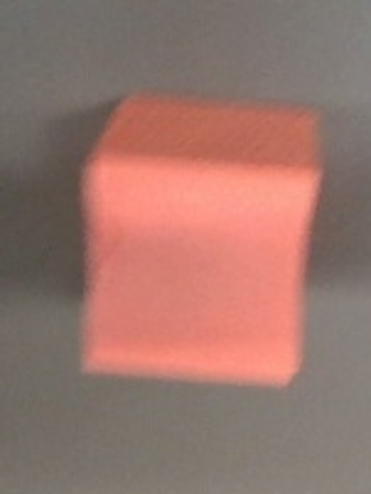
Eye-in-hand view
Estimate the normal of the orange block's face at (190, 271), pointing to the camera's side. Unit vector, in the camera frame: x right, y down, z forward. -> x=-0.12, y=0.39, z=-0.91
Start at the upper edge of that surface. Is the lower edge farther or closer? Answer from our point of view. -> farther
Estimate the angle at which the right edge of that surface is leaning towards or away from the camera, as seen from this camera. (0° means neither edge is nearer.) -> 8° towards the camera
